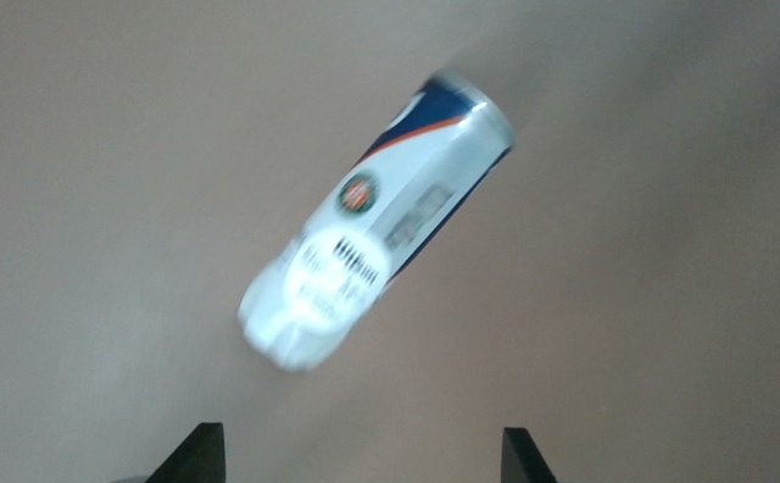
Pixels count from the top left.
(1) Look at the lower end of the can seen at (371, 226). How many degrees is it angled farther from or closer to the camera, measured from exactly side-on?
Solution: 5 degrees farther from the camera
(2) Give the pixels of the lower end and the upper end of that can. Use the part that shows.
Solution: (261, 353) and (485, 95)
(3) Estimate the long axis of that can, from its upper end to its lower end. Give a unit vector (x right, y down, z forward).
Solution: [-0.66, 0.75, 0.07]
